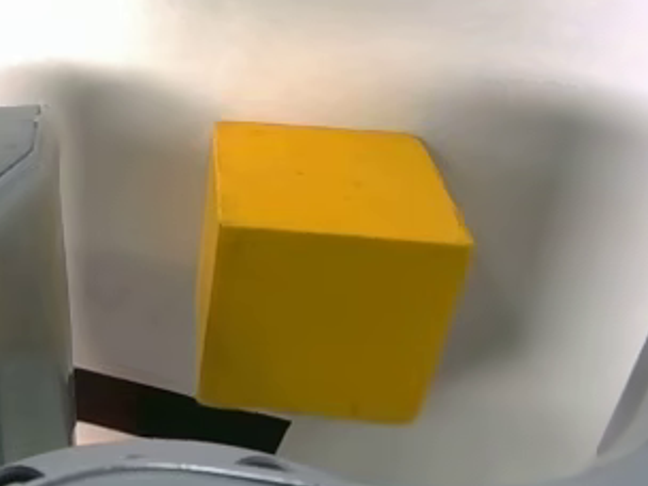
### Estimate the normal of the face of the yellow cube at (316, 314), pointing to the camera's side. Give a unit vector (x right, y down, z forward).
x=0.13, y=0.52, z=-0.84

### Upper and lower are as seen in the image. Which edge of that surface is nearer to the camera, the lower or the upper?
the upper edge

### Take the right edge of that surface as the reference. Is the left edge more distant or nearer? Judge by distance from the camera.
nearer

